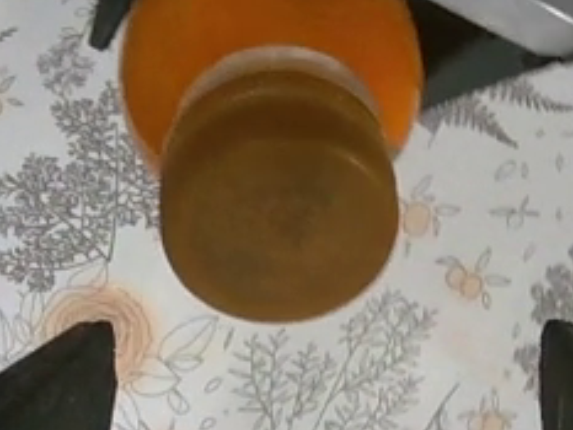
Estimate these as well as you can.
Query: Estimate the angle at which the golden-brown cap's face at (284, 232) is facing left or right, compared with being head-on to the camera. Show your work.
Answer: Normal (right, down, forward): (0.11, 0.42, -0.90)
Result: 7° right
